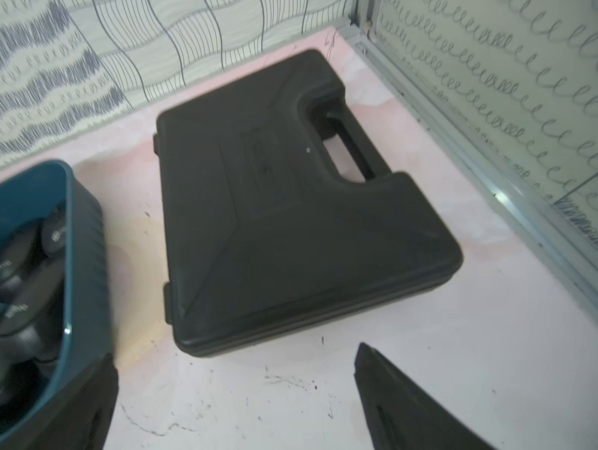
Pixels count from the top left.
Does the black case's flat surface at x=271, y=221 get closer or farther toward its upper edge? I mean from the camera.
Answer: Farther
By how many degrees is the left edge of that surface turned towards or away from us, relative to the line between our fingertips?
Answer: 15° away from us
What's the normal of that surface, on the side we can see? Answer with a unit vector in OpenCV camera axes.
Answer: (-0.03, -0.45, -0.89)
